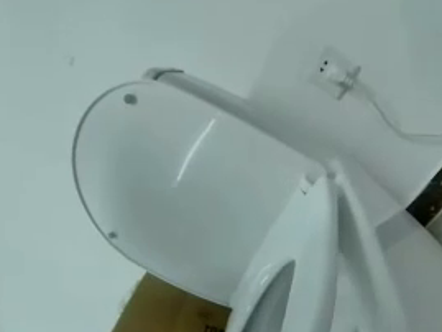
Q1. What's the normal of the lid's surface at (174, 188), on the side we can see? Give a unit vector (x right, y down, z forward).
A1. (-0.34, 0.26, -0.90)

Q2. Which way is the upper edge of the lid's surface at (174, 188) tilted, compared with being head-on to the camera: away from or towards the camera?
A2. towards

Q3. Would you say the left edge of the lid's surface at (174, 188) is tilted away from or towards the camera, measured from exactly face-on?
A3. away

